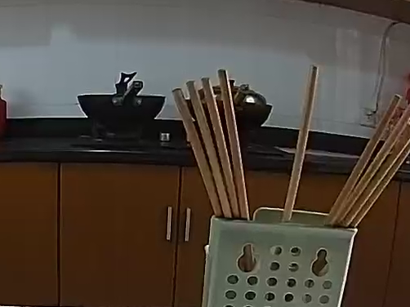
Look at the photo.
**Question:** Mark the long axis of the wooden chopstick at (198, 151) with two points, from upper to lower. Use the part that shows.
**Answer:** (176, 88) and (219, 216)

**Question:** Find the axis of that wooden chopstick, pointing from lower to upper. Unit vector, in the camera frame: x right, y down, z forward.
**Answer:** [-0.27, -0.86, -0.43]

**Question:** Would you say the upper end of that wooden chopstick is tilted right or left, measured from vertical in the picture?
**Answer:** left

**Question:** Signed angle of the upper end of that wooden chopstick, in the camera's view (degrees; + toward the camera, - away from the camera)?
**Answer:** 26

